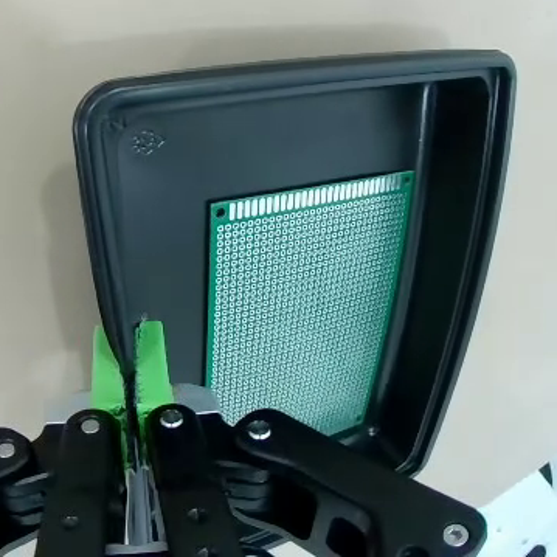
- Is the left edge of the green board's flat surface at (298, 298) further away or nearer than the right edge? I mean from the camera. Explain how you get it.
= Normal (right, down, forward): [0.44, 0.47, -0.76]
Result: Nearer
